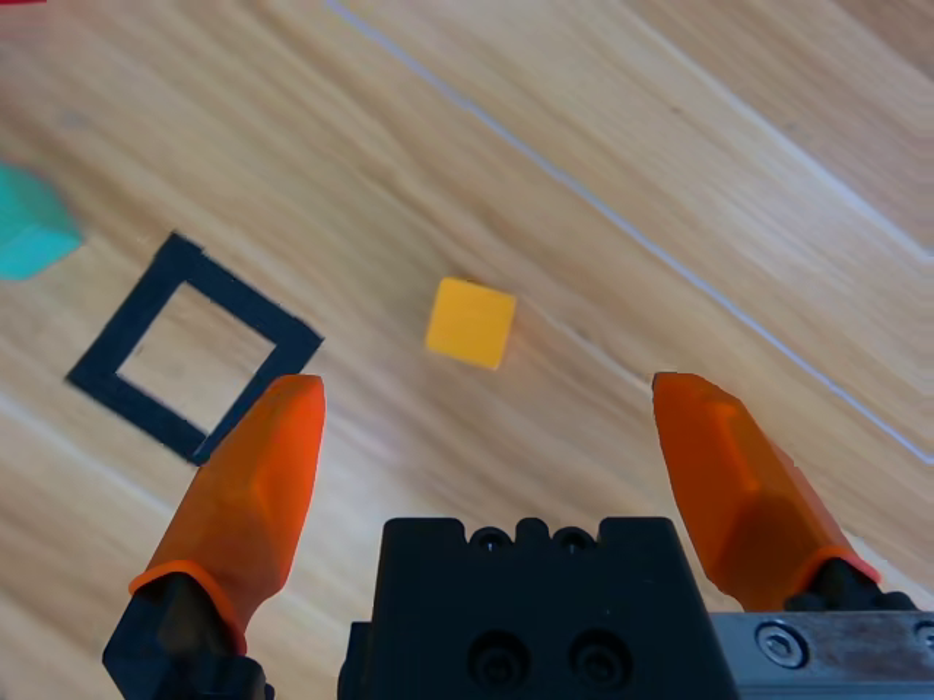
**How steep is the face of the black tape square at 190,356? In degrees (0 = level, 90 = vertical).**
0°.

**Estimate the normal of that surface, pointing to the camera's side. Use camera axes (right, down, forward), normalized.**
(0.06, 0.01, -1.00)

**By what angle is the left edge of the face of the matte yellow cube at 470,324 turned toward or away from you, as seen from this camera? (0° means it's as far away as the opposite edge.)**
2° toward me.

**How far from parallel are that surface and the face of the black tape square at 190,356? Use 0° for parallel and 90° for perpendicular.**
2°.

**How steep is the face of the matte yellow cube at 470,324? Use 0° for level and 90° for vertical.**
2°.

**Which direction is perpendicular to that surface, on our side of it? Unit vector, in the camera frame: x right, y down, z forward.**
(0.03, 0.03, -1.00)

